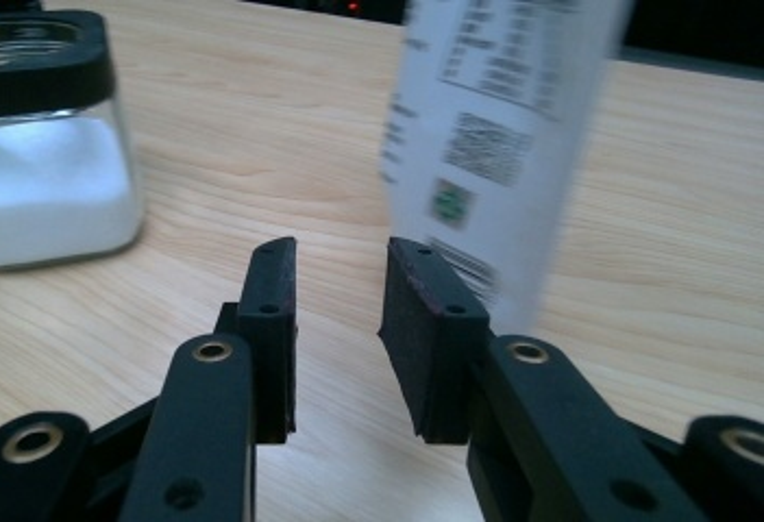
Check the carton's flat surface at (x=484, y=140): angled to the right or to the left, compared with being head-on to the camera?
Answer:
left
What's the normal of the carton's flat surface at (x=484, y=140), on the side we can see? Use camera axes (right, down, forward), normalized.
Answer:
[-0.68, 0.18, -0.71]
